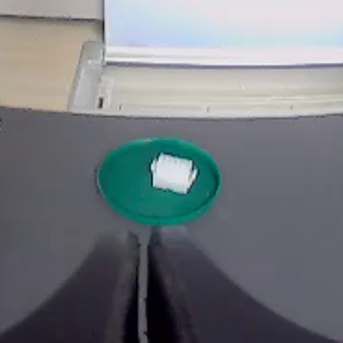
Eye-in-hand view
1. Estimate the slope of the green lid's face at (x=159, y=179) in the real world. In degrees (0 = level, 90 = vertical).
2°
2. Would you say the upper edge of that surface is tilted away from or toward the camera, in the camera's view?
away from the camera
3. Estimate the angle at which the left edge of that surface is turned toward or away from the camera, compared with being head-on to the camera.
1° toward the camera
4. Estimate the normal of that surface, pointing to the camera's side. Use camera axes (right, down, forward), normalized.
[0.02, -0.65, -0.76]
